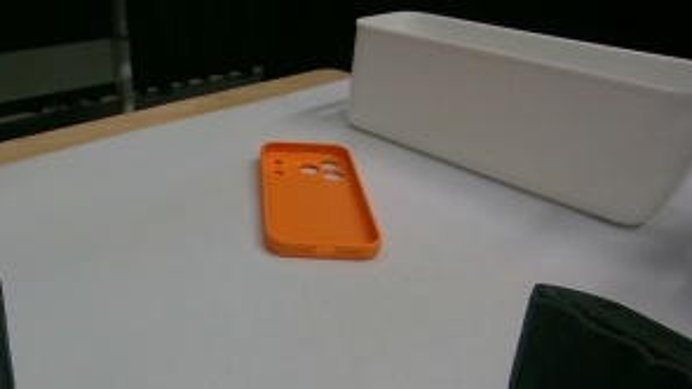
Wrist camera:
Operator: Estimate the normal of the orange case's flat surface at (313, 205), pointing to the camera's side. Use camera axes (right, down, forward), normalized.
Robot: [0.17, -0.87, -0.46]
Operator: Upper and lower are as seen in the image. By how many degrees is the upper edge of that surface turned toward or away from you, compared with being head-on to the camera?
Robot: 61° away
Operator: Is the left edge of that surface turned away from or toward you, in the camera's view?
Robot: toward
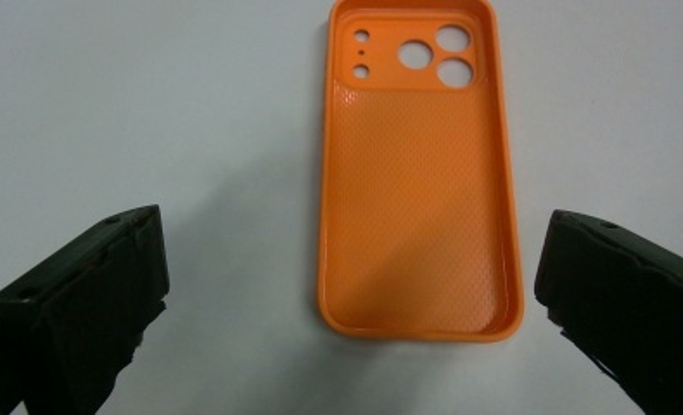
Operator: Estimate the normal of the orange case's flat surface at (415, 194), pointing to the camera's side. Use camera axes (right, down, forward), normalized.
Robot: [0.02, -0.29, -0.96]
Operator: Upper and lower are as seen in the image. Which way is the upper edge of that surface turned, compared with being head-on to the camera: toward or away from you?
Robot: away
